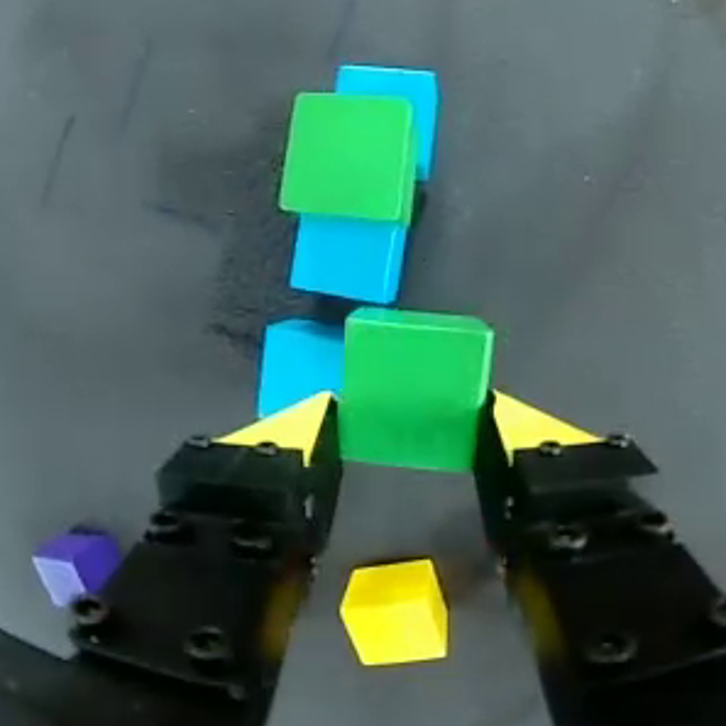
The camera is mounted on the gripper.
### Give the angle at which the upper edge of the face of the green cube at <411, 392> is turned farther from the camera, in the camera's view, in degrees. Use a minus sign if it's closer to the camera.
-17

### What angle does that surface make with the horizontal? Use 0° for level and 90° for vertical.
4°

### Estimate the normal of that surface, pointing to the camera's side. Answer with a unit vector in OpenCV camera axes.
x=-0.19, y=0.23, z=-0.95

